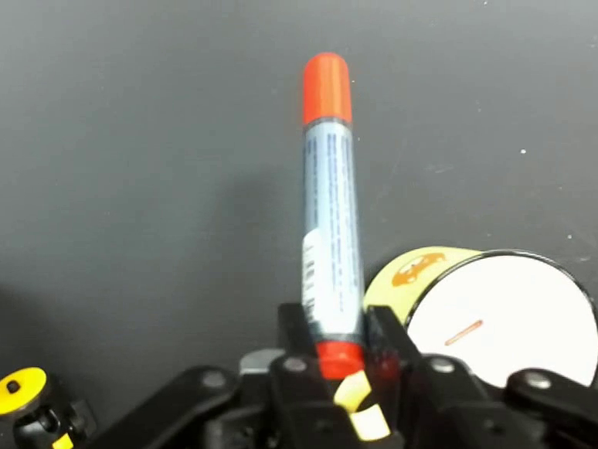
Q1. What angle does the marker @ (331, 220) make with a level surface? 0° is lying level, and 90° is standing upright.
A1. 36°.

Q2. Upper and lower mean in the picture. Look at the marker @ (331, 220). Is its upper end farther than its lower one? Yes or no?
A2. Yes.

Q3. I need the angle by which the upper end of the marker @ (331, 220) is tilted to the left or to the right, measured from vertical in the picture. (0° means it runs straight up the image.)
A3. To the left by 2°.

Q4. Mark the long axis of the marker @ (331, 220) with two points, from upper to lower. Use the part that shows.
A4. (324, 52) and (337, 379)

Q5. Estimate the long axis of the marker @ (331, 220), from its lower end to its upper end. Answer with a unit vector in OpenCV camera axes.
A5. (-0.01, -0.82, 0.57)

